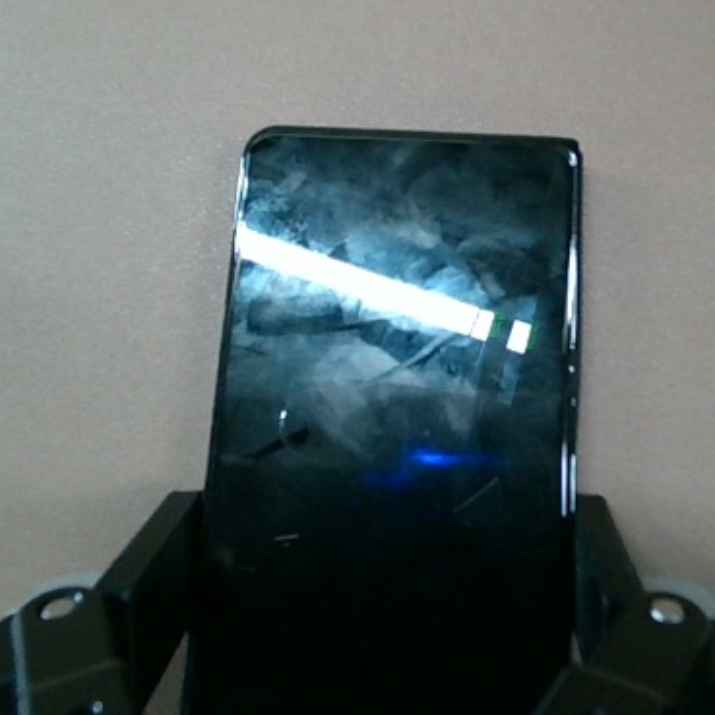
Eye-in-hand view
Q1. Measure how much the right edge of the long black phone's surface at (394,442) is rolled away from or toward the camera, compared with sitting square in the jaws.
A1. 2° toward the camera.

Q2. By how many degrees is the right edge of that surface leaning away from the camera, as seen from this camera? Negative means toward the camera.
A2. -5

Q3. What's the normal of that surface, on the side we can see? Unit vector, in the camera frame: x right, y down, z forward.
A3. x=-0.14, y=-0.05, z=-0.99

